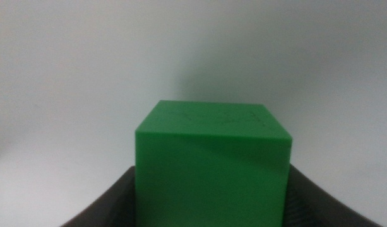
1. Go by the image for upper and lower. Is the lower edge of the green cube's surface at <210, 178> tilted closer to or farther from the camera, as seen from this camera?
Farther.
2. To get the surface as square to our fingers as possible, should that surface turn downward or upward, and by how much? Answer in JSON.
{"turn": "down", "degrees": 12}
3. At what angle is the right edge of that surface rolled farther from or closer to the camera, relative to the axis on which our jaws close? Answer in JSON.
{"direction": "farther", "degrees": 1}
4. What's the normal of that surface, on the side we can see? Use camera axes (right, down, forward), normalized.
[0.00, 0.16, -0.99]
